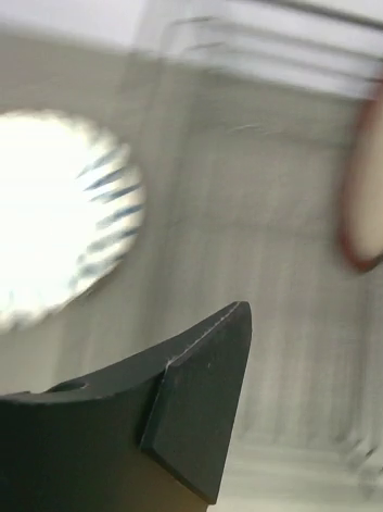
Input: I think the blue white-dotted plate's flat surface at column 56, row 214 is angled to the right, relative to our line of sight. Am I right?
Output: no
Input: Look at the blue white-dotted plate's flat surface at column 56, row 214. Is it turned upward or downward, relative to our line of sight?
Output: up
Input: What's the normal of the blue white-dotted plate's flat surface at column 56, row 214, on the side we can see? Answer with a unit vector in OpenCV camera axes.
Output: (-0.14, -0.25, -0.96)
